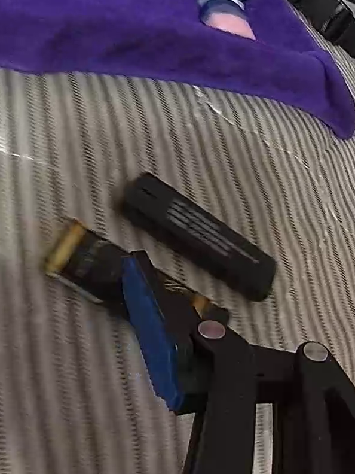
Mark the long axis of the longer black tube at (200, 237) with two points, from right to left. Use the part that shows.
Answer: (273, 289) and (125, 185)
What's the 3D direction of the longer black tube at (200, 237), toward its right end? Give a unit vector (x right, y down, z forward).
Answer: (0.80, 0.55, 0.23)
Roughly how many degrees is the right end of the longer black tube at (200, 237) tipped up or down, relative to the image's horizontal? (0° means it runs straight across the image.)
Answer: Down by 35°
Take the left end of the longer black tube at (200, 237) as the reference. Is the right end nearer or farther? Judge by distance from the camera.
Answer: Farther
